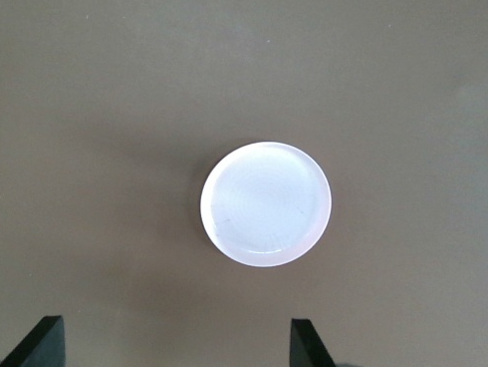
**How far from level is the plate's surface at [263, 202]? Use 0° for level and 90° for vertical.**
1 degree

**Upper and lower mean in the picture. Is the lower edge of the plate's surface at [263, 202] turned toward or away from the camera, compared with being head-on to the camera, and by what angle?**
16 degrees away from the camera

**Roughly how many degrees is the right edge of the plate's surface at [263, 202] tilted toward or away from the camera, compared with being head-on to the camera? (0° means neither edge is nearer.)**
7 degrees away from the camera

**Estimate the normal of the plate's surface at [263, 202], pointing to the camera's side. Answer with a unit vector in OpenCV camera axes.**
x=0.08, y=0.23, z=-0.97

